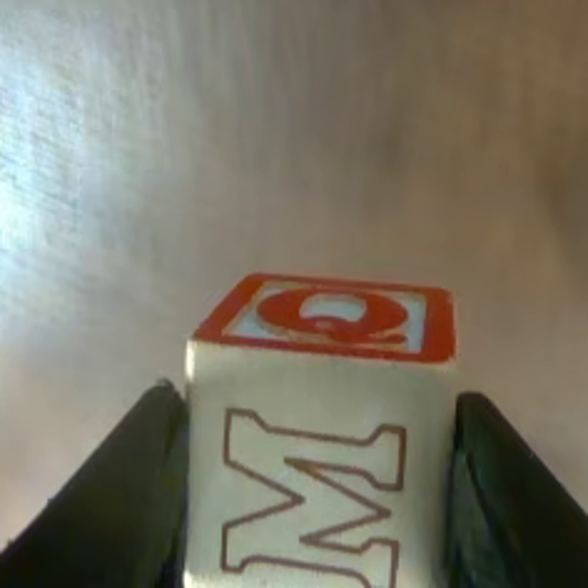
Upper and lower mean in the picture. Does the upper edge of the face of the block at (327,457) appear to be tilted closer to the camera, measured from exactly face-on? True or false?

true

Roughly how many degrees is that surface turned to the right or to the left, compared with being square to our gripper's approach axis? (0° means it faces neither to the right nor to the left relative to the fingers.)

7 degrees left

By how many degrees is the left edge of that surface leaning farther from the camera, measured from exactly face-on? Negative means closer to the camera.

6

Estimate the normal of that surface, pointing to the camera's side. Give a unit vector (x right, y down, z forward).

x=-0.14, y=0.21, z=-0.97

